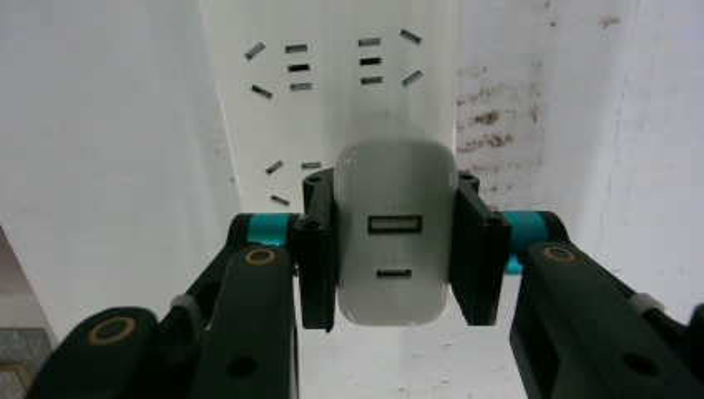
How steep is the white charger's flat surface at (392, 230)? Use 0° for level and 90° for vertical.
5°
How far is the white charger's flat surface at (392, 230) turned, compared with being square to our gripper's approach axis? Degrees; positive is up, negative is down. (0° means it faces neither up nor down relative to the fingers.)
1
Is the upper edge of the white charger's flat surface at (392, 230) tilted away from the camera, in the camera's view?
No
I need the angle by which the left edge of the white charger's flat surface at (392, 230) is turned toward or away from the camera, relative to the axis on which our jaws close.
Away from the camera by 1°
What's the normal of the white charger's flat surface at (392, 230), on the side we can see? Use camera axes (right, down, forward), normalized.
[-0.01, 0.29, -0.96]
